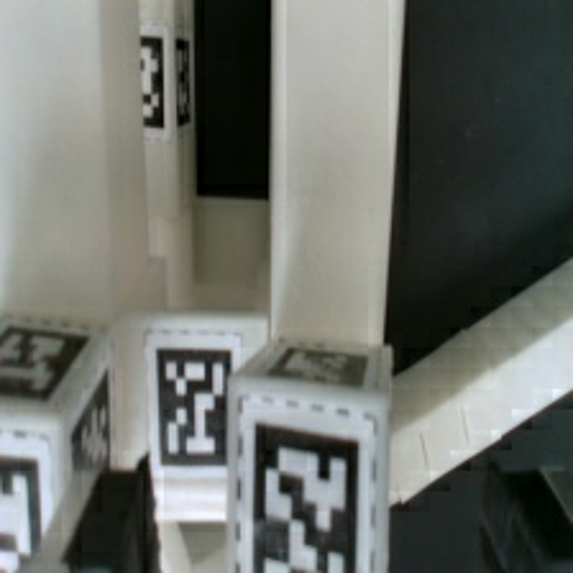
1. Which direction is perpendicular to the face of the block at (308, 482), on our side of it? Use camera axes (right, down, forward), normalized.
x=-0.24, y=0.11, z=-0.96
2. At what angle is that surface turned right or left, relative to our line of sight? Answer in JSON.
{"direction": "left", "degrees": 12}
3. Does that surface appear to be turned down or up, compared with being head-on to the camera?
down
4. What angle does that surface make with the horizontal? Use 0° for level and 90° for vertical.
15 degrees
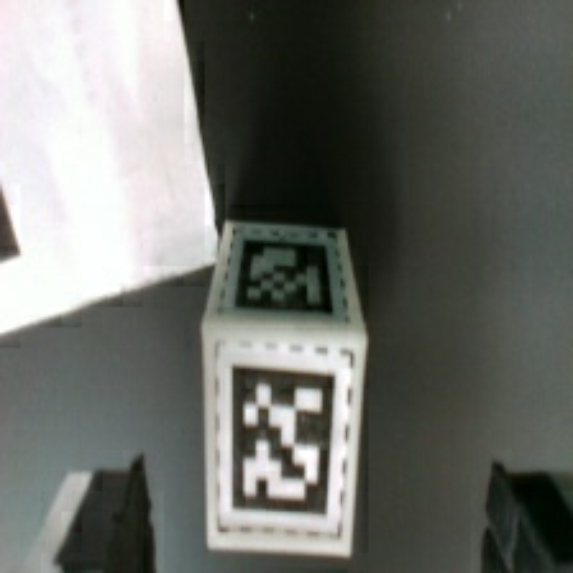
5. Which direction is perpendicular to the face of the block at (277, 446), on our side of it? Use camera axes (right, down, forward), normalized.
x=-0.01, y=0.40, z=-0.92
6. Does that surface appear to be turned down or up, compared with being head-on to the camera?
down
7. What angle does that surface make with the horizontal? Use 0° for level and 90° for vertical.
1 degree
